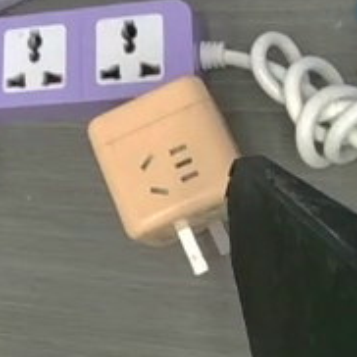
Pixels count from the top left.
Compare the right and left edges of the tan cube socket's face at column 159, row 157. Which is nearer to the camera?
the right edge
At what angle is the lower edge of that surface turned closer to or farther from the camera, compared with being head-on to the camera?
closer to the camera by 11 deg
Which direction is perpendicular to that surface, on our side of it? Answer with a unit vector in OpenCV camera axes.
[-0.20, -0.16, -0.97]
